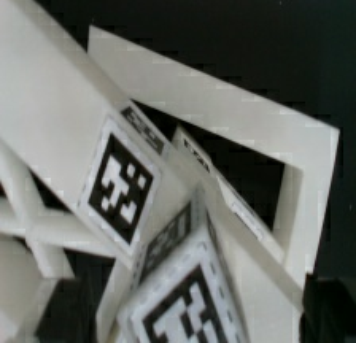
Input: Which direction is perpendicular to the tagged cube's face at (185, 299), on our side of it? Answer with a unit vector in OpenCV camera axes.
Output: (-0.08, 0.17, -0.98)
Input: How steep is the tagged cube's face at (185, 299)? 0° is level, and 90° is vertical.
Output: 5 degrees
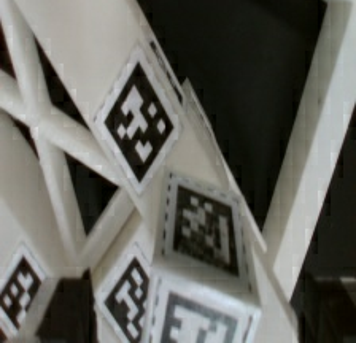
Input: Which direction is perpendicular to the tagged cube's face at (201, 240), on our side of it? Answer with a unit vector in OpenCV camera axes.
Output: (0.19, -0.84, -0.52)
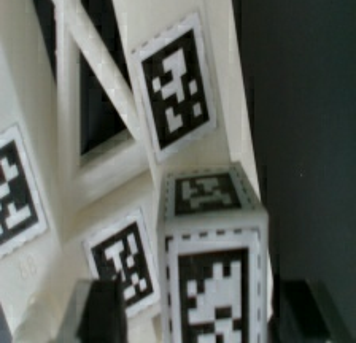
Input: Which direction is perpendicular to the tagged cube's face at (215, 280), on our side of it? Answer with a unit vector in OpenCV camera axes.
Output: (0.01, 0.29, -0.96)
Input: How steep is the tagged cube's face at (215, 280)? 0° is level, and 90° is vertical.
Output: 2 degrees
